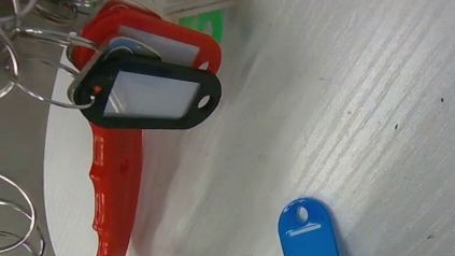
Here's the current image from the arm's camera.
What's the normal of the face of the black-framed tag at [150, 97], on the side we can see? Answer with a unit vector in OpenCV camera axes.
[0.55, 0.65, -0.53]
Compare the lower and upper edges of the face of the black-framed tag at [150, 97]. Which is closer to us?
The upper edge
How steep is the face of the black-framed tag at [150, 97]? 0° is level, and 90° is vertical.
84°
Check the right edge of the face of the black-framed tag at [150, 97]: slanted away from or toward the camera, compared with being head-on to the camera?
Away from the camera
